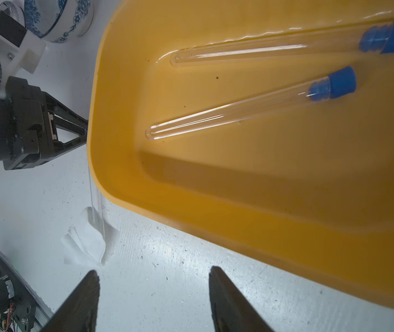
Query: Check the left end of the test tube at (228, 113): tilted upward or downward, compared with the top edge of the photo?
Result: Down.
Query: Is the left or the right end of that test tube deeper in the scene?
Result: Left.
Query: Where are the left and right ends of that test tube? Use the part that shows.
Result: (145, 135) and (356, 81)
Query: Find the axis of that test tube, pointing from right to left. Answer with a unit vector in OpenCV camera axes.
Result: (-0.95, 0.12, 0.29)
